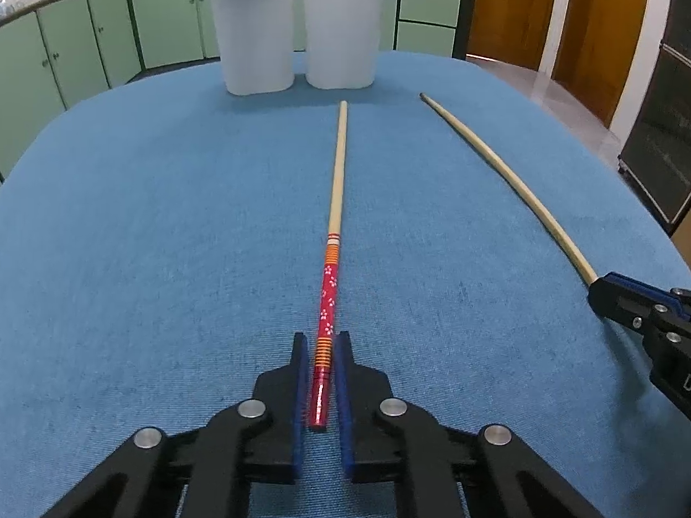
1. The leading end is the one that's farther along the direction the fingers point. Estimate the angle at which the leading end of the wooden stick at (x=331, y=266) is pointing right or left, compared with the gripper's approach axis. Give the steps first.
Ends: upper (x=344, y=101); lower (x=316, y=430)
Axis, lower to upper (right, down, forward): x=0.04, y=-0.77, z=0.63
Fingers: x=-0.08, y=-0.28, z=0.96
Result: 6 degrees right.
